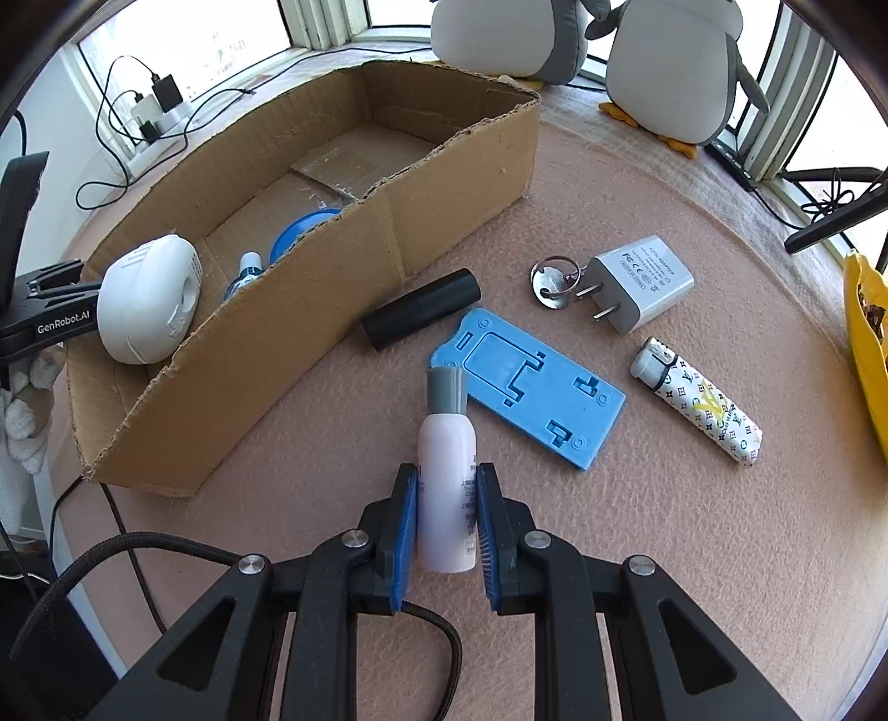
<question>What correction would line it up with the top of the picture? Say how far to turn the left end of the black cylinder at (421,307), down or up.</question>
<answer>turn it up by 27 degrees</answer>
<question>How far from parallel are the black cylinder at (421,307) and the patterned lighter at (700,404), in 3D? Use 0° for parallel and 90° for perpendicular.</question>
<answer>70 degrees</answer>
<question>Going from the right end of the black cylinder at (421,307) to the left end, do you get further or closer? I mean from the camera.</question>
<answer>closer</answer>
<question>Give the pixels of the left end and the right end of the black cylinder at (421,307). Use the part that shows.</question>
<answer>(367,336) and (476,280)</answer>
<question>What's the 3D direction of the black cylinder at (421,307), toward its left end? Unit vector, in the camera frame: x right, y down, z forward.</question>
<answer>x=-0.87, y=0.47, z=-0.14</answer>
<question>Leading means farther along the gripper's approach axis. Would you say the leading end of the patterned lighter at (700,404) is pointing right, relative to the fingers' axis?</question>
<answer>no</answer>
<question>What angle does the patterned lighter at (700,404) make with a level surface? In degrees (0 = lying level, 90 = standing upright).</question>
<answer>1 degree</answer>
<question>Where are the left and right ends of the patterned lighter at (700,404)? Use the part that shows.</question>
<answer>(639,351) and (755,460)</answer>
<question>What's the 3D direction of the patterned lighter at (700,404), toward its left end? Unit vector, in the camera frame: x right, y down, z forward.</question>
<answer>x=-0.75, y=-0.58, z=0.31</answer>
